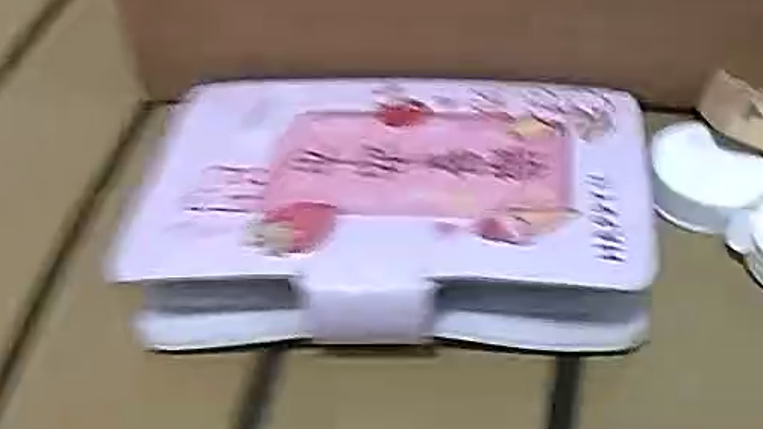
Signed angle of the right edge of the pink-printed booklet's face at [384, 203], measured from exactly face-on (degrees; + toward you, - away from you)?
4

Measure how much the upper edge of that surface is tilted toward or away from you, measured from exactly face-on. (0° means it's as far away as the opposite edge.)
Away from me by 51°

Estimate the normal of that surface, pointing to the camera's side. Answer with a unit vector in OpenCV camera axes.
x=-0.04, y=-0.77, z=-0.64

